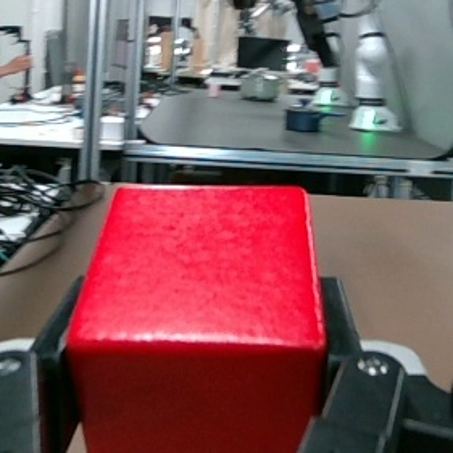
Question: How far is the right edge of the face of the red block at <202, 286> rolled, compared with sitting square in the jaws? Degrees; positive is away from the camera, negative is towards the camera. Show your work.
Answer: Normal (right, down, forward): (0.04, -0.70, -0.71)
Line between the fingertips: (1.00, -0.01, -0.04)
Result: 4

